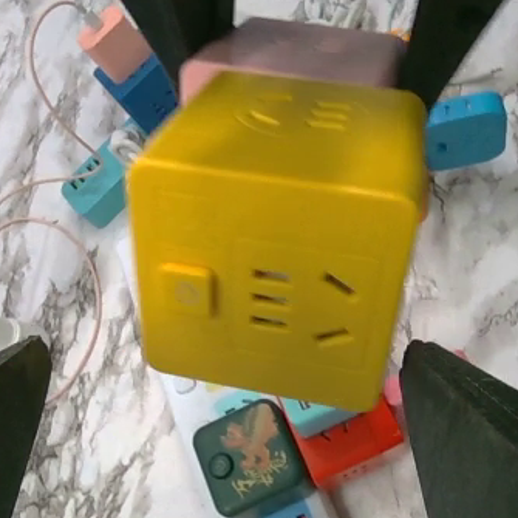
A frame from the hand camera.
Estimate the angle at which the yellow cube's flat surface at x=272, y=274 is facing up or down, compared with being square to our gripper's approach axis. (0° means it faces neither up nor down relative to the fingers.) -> up by 16°
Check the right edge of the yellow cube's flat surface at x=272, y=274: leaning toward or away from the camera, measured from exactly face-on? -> toward
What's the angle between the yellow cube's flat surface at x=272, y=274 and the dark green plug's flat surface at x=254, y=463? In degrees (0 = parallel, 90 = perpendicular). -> 56°
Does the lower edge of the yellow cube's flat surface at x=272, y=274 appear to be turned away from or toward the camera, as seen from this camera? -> away
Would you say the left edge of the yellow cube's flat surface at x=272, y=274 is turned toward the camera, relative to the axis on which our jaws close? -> no
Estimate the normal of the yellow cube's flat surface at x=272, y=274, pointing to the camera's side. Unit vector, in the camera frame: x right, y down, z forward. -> x=-0.23, y=0.52, z=-0.82
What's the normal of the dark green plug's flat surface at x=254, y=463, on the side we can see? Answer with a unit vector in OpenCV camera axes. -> x=-0.25, y=-0.43, z=-0.87
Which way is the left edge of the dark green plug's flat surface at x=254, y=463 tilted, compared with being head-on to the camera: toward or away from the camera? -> away
